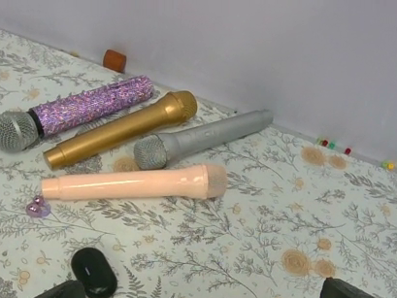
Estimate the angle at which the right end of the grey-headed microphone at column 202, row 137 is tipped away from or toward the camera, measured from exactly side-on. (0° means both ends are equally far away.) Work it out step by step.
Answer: Ends: right column 272, row 115; left column 134, row 158
Axis, left to right (right, down, forward): x=0.78, y=-0.25, z=0.58
Result: away by 38°
